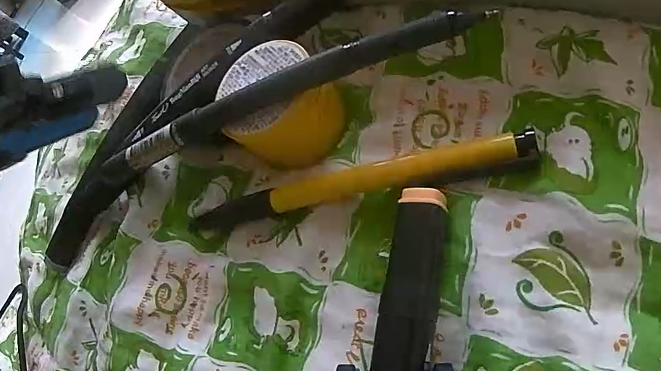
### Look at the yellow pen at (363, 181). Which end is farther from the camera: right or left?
left

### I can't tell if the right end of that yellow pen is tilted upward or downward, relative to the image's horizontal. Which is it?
up

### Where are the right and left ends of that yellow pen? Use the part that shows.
(539, 147) and (190, 224)

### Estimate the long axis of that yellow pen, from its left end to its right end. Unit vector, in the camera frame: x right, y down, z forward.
x=0.86, y=-0.20, z=-0.46

